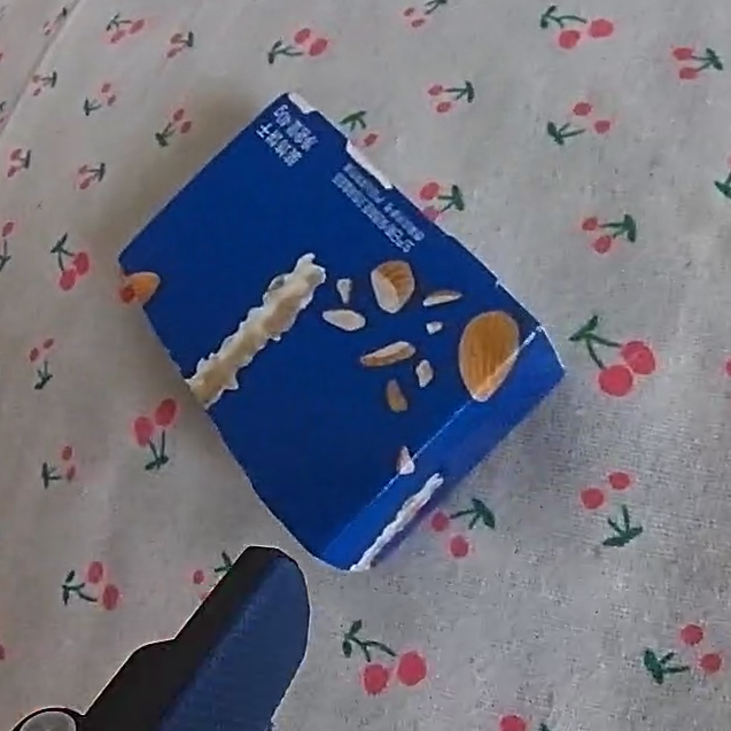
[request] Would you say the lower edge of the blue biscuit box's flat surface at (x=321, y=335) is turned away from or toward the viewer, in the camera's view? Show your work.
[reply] Normal (right, down, forward): (-0.42, -0.32, -0.85)
Result: Toward.
